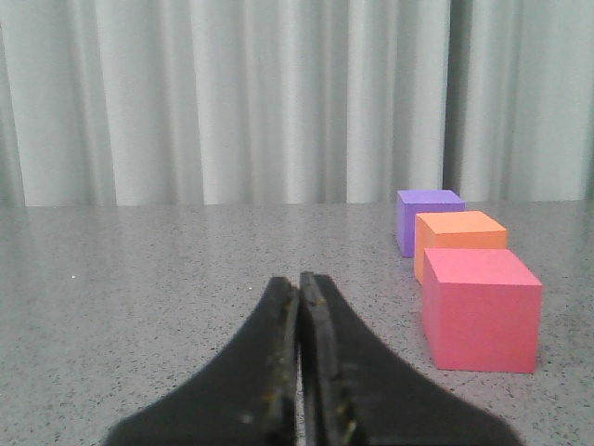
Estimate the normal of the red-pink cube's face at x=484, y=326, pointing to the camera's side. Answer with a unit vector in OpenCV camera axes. [-0.15, 0.29, -0.94]
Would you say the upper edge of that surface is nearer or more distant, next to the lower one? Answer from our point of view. Nearer
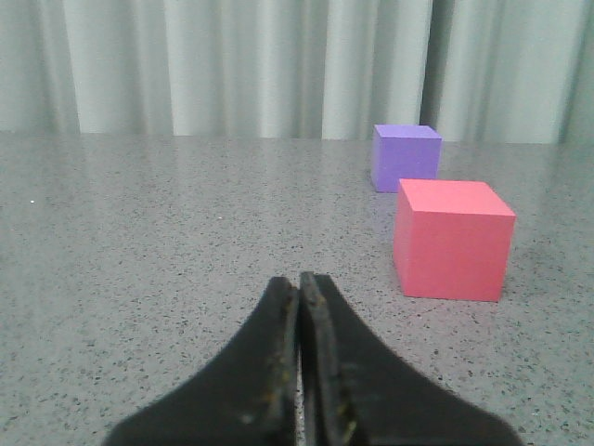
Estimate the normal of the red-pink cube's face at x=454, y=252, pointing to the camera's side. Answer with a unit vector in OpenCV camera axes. [-0.11, 0.41, -0.91]
